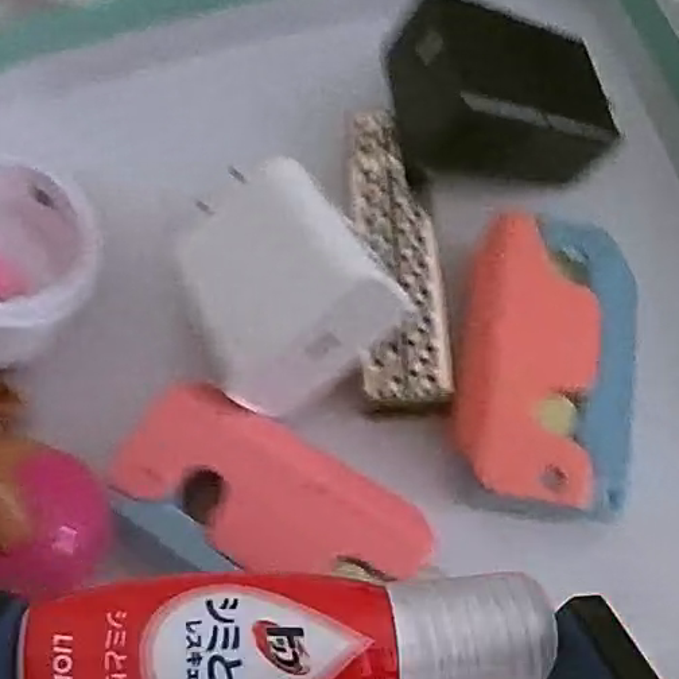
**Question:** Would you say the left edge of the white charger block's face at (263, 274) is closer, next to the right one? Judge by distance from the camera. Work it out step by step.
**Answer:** Normal (right, down, forward): [-0.40, -0.31, -0.86]
Result: No

